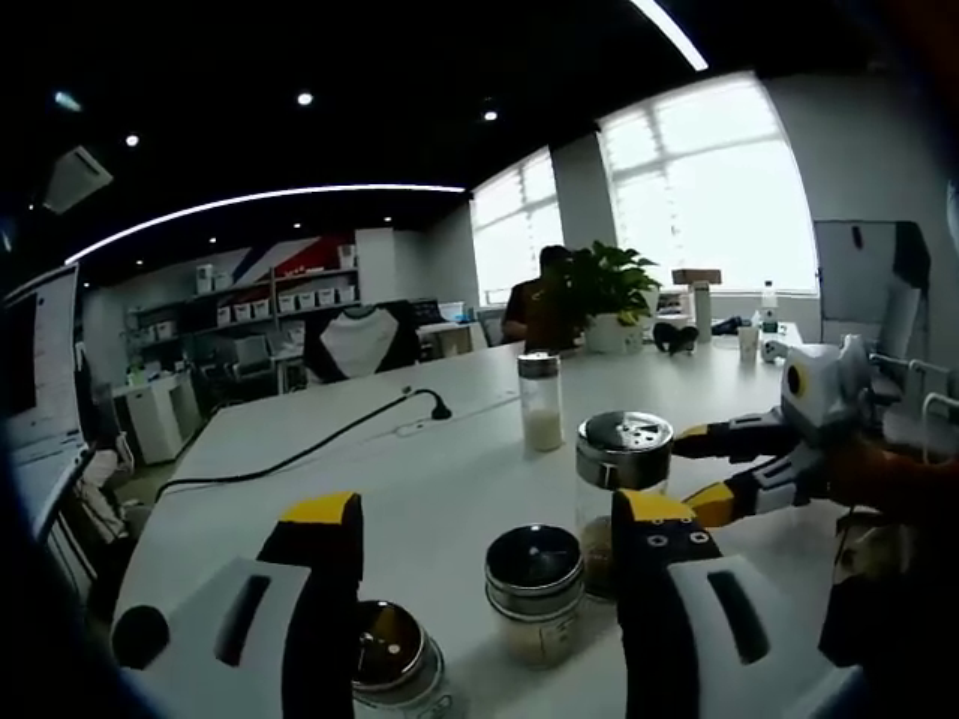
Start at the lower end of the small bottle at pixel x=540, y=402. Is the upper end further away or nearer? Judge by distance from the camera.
nearer
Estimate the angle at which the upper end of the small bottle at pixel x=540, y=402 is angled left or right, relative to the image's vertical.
4° left
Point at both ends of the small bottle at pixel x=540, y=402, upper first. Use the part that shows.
x=536, y=352 and x=544, y=451
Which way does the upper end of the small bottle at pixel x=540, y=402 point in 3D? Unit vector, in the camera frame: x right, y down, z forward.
[-0.13, -0.97, -0.19]
